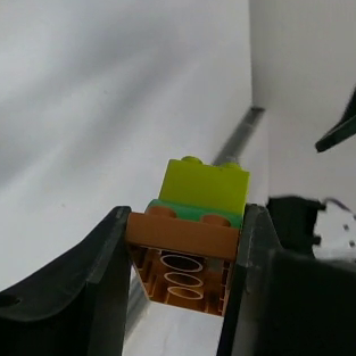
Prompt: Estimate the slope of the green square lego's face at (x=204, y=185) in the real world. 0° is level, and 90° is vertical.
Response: 72°

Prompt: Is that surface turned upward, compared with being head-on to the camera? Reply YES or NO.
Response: YES

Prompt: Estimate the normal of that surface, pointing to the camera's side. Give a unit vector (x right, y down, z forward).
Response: x=0.00, y=-0.47, z=-0.88

